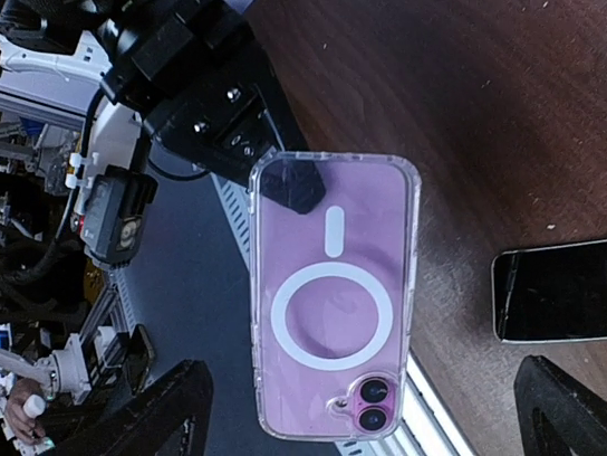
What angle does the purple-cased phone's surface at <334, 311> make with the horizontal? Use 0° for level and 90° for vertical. 38 degrees
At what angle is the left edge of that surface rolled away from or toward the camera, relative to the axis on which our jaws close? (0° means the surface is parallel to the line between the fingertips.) 5 degrees toward
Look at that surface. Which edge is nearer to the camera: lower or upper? upper
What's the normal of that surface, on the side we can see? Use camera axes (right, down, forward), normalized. [-0.07, 0.08, -0.99]
